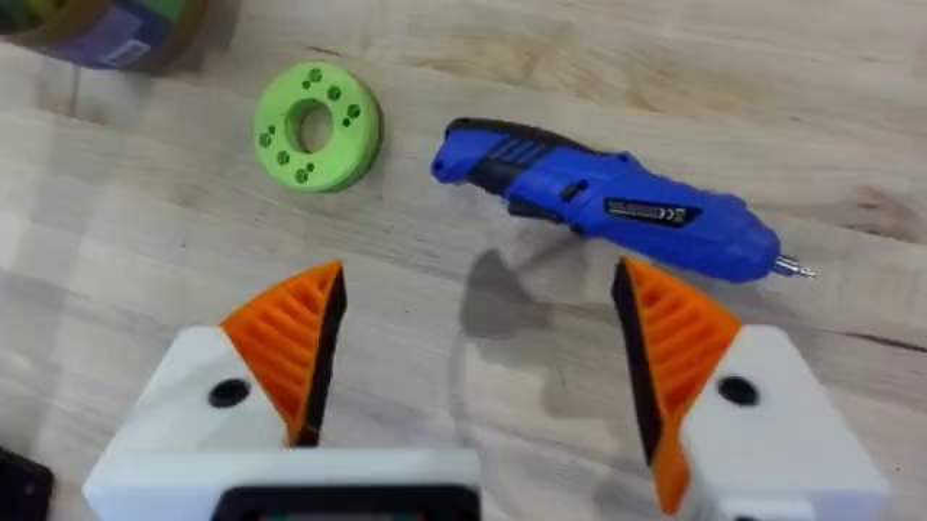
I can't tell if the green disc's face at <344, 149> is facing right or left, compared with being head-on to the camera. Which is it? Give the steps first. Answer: Normal (right, down, forward): (-0.23, 0.03, -0.97)
Result: Left
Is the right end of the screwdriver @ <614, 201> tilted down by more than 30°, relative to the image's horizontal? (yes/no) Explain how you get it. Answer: Ends: right <812, 279>; left <442, 134>
Result: No
